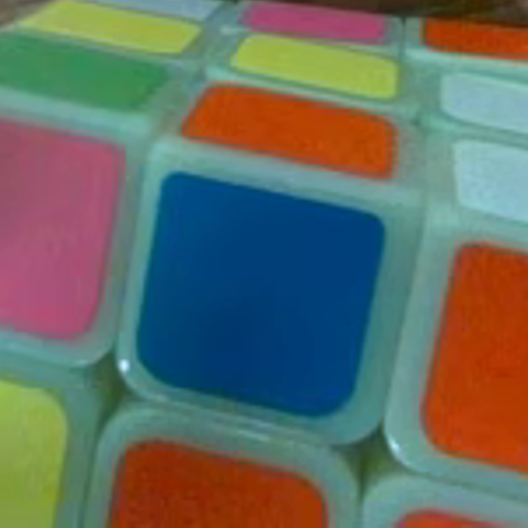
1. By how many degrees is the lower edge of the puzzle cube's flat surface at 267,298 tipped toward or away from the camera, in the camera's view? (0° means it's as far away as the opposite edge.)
21° away from the camera.
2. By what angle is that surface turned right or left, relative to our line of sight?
3° left.
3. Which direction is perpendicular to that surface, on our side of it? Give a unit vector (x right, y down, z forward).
(-0.05, 0.34, -0.94)
